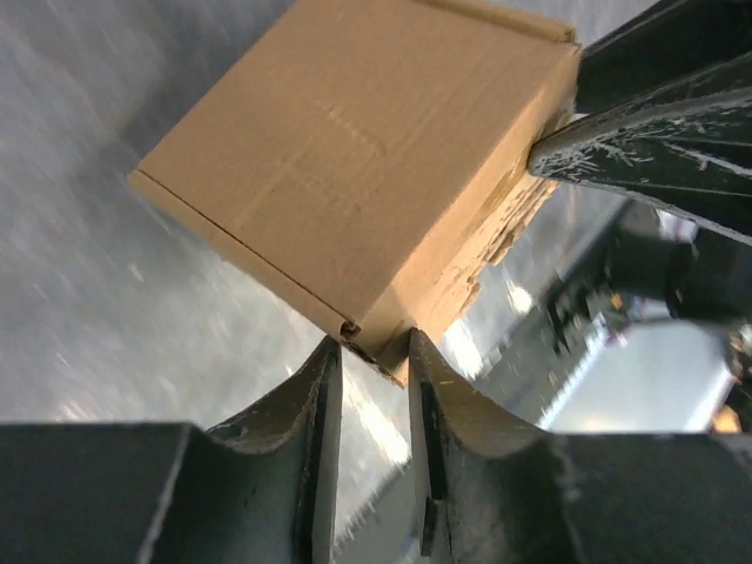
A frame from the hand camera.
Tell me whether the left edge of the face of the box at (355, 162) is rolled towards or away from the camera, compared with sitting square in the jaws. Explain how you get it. Normal (right, down, forward): x=-0.21, y=-0.37, z=-0.91
Line between the fingertips: x=1.00, y=-0.01, z=-0.01
Result: Away.
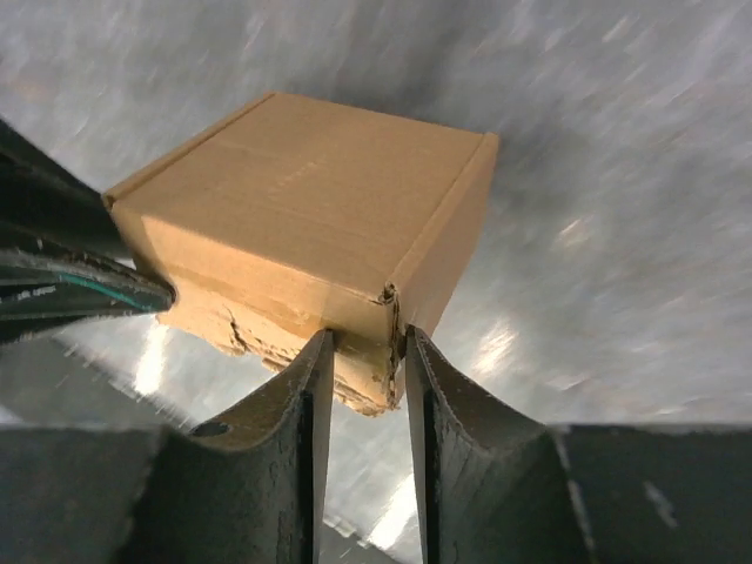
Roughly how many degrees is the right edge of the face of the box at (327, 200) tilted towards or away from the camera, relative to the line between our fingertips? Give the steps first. Normal (right, down, forward): x=0.00, y=-0.69, z=-0.73
Line between the fingertips: x=1.00, y=-0.01, z=0.01
Result: 0°.
